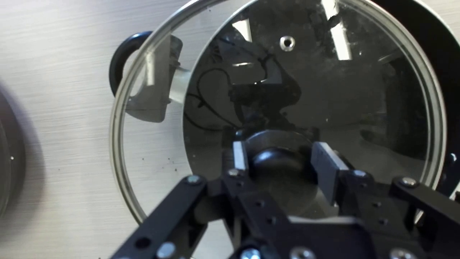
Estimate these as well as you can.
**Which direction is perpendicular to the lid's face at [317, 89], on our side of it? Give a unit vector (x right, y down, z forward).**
[-0.08, 0.22, -0.97]

